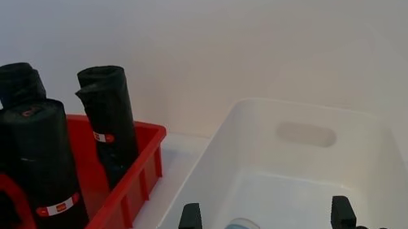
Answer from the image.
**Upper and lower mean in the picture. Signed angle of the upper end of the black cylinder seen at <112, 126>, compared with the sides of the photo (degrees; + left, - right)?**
10

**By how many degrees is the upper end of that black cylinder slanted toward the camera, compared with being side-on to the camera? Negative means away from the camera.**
29

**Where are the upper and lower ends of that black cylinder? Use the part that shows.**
<101, 66> and <122, 186>

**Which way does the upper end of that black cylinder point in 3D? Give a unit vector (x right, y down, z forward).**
[-0.02, -0.88, -0.47]

